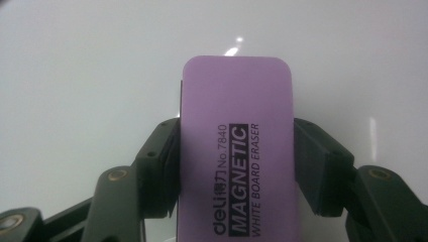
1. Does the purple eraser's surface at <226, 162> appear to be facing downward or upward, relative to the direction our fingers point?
Up.
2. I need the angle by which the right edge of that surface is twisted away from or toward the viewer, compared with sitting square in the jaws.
Toward by 3 deg.
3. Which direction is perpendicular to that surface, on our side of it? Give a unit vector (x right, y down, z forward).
x=-0.05, y=-0.15, z=-0.99
